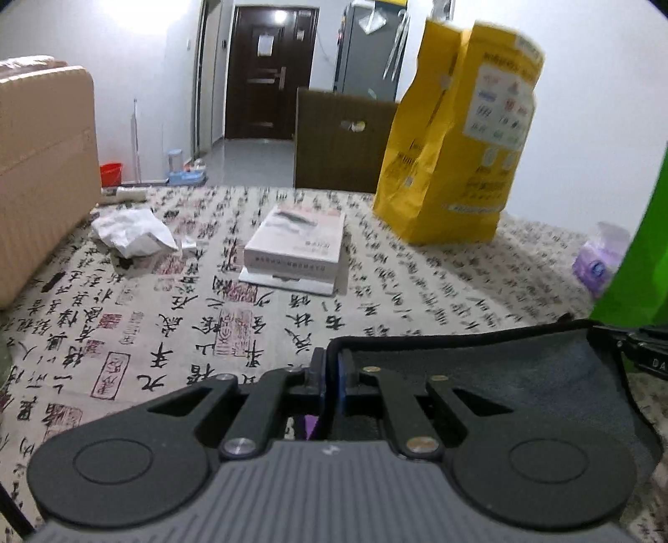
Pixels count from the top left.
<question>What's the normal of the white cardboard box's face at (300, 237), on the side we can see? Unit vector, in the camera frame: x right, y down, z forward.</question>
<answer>x=0.13, y=-0.83, z=-0.55</answer>
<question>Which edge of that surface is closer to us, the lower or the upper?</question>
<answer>Lower</answer>
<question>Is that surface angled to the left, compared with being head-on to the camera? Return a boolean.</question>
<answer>False</answer>
